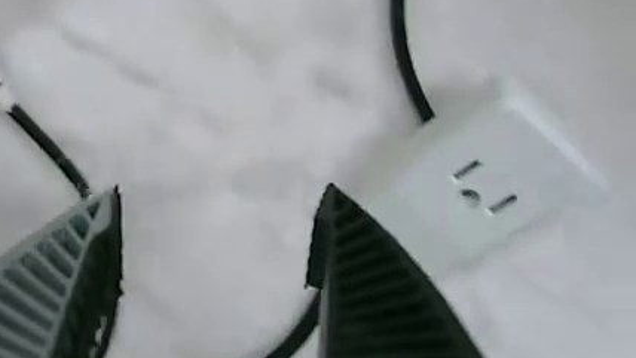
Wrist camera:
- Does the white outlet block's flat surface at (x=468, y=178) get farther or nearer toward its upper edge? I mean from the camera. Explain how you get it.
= Normal (right, down, forward): [0.11, 0.43, -0.90]
Result: Nearer.
